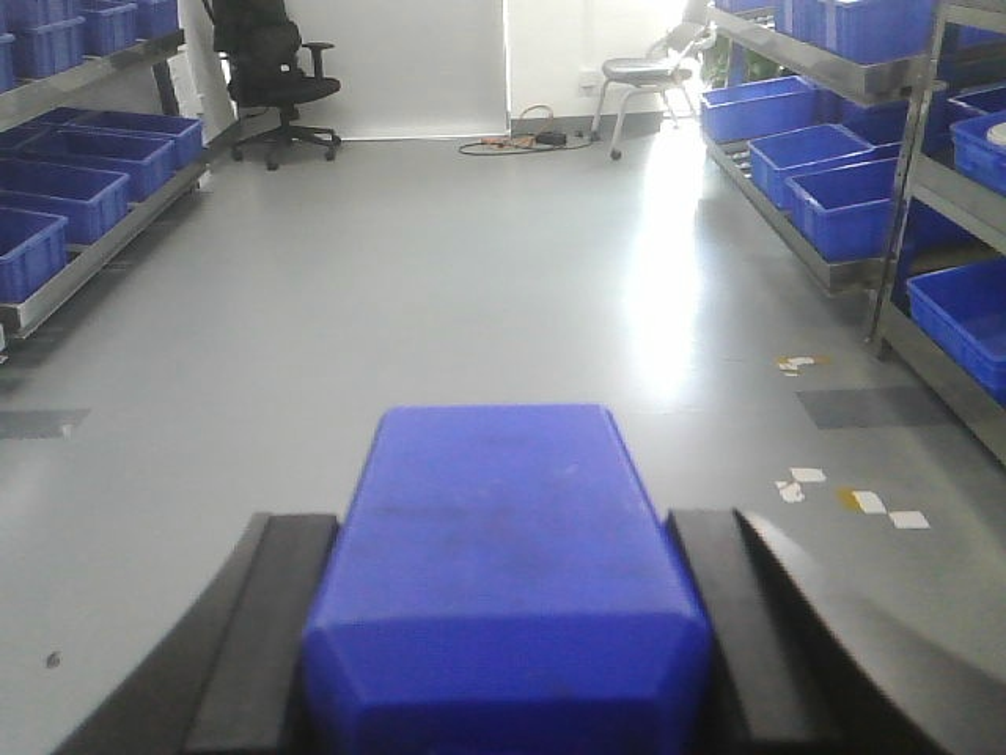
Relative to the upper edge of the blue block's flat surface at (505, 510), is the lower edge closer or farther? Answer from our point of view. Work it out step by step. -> Normal (right, down, forward): [-0.02, -0.89, -0.46]
Result: closer
